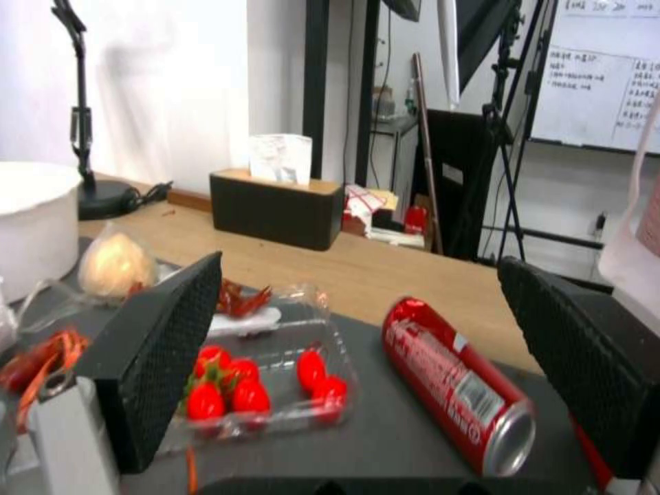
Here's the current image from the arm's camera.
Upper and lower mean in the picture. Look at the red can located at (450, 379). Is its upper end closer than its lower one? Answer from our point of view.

No

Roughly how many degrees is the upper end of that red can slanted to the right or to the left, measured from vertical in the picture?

40 deg left

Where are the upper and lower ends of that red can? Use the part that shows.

(391, 307) and (521, 465)

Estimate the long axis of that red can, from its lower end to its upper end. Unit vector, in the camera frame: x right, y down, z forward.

[-0.38, -0.37, 0.85]

